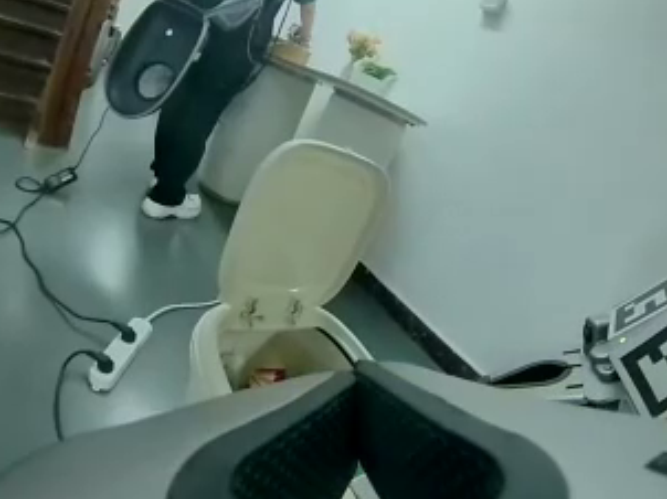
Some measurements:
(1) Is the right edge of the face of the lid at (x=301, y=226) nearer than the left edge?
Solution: no
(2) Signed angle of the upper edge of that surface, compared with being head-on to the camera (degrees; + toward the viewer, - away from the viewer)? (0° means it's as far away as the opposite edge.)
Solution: 32
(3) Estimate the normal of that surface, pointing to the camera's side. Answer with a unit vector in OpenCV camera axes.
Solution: (0.41, 0.55, -0.73)
